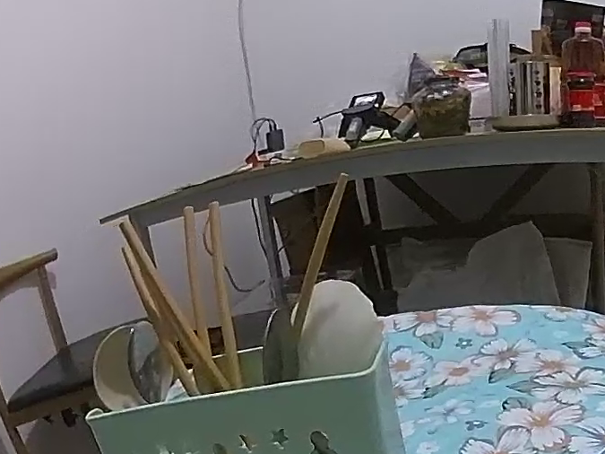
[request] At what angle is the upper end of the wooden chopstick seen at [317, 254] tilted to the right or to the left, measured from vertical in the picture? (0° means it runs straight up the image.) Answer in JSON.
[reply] {"direction": "right", "degrees": 17}
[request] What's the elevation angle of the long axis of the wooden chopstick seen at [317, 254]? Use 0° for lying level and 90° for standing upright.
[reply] 62°
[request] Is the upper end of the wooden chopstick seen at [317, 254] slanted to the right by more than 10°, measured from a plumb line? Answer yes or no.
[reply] yes
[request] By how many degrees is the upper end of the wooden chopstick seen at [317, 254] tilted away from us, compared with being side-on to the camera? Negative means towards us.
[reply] -7
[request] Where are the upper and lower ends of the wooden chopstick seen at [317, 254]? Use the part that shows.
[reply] [345, 174] and [294, 336]
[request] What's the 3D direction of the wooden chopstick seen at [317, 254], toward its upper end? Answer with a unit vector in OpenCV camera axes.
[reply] x=0.28, y=-0.96, z=-0.08
